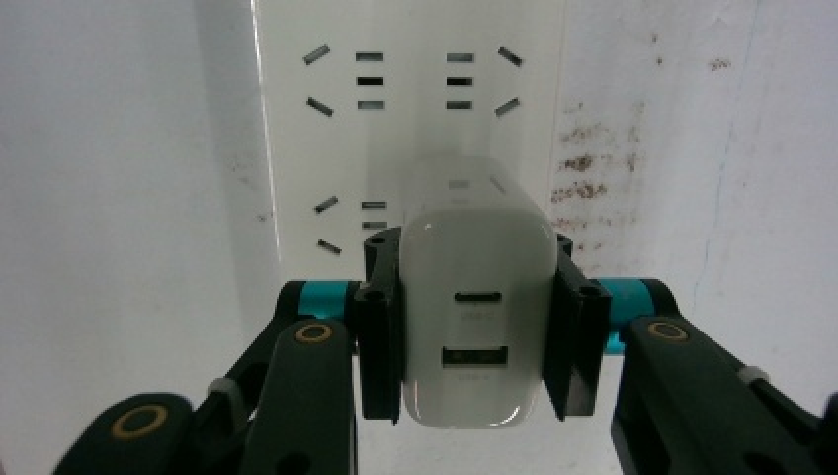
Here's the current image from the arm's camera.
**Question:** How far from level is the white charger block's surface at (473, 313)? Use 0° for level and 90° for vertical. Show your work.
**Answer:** Normal (right, down, forward): (0.05, 0.31, -0.95)
Up: (0.09, 0.32, -0.94)
Result: 3 deg.

